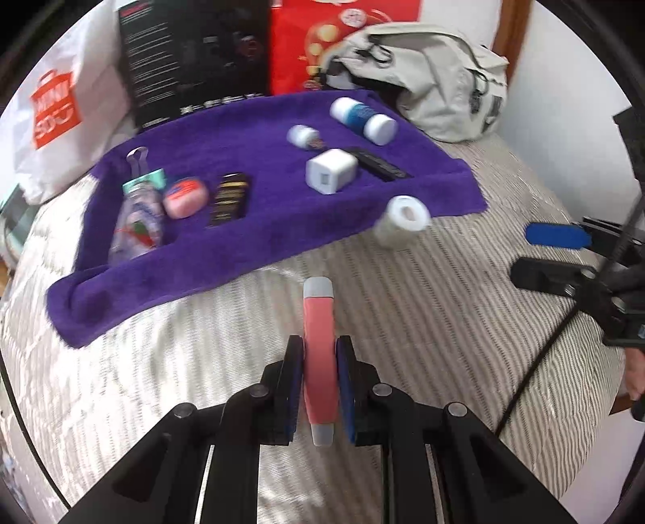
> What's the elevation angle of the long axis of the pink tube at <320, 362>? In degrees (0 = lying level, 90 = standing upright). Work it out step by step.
Ends: upper <317, 277>; lower <322, 446>
Axis, lower to upper (right, down, forward): [-0.03, -0.87, 0.50]
Up: [0.07, -0.55, -0.83]
Result: 4 degrees.
